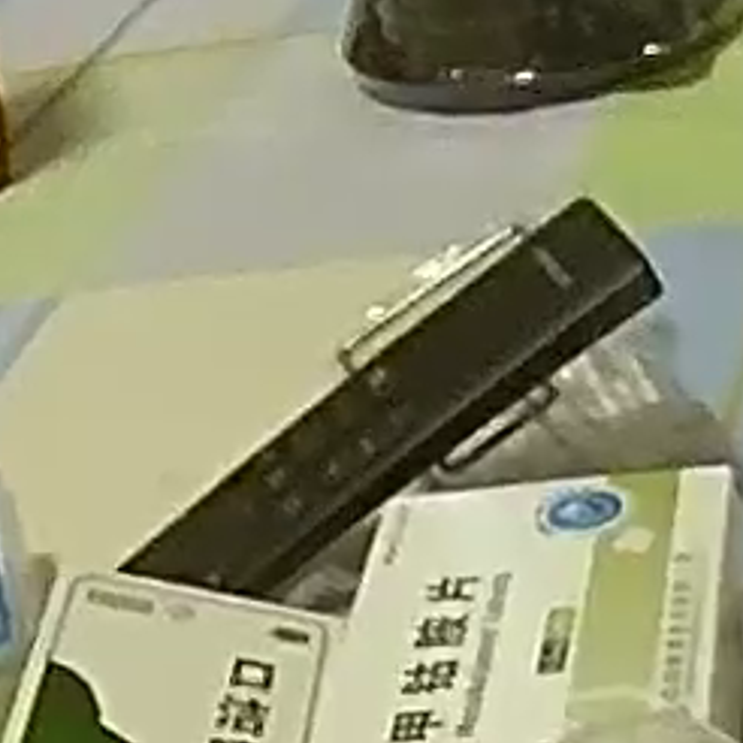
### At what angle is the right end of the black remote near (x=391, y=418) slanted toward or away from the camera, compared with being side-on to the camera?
0 deg

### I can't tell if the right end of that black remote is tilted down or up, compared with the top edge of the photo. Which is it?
up

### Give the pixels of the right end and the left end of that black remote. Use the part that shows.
(x=627, y=232) and (x=160, y=612)

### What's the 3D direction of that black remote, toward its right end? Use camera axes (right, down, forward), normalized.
x=0.78, y=-0.63, z=0.00

